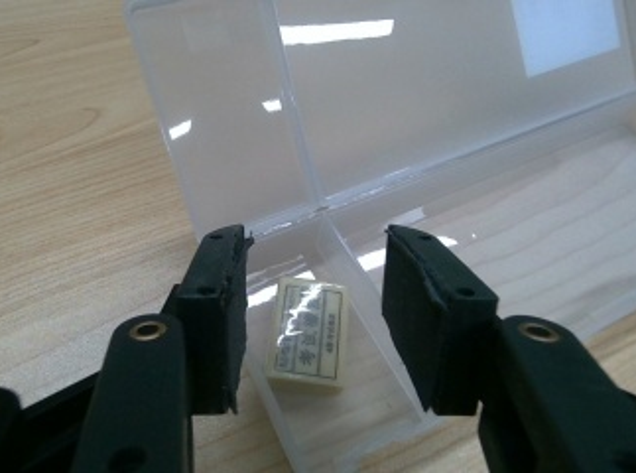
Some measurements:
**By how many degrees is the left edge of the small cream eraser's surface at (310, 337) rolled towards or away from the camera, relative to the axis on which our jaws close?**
2° towards the camera

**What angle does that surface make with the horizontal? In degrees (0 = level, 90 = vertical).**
2°

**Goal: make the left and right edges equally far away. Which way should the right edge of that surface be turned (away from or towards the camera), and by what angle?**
turn it 7° towards the camera

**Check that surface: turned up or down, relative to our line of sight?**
up

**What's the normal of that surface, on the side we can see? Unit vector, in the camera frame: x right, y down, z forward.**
x=0.12, y=-0.56, z=-0.82

